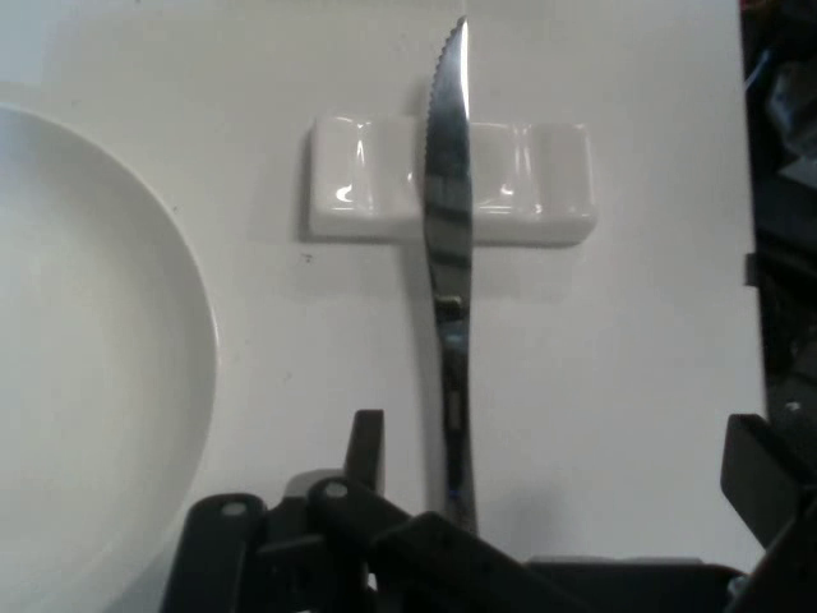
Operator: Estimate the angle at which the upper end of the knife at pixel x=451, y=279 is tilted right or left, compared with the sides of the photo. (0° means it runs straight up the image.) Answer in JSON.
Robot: {"direction": "left", "degrees": 2}
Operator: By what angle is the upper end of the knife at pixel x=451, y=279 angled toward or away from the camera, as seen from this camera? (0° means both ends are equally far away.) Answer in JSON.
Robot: {"direction": "away", "degrees": 5}
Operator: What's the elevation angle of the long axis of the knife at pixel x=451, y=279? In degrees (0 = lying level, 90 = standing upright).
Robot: 8°
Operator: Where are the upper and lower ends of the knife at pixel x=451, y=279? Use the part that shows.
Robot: x=444, y=18 and x=458, y=533
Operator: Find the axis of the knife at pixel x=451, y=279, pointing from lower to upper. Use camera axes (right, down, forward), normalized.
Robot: [-0.03, -1.00, 0.04]
